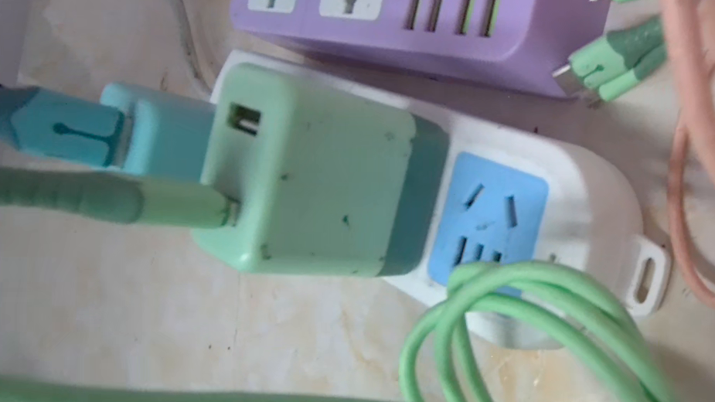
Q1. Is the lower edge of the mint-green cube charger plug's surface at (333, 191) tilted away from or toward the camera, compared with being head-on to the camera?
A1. away

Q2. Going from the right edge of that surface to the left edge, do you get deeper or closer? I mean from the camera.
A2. closer

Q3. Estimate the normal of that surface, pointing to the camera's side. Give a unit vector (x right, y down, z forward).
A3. [0.51, 0.26, -0.82]

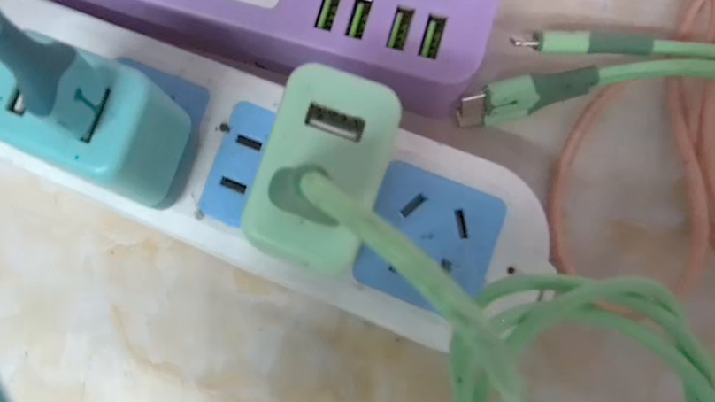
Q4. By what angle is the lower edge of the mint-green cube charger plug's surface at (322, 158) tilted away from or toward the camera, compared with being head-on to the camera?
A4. toward by 10 deg

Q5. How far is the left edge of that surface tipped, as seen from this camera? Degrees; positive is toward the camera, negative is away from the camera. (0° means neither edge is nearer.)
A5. 2

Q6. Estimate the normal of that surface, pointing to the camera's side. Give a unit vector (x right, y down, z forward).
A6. [0.10, -0.11, -0.99]

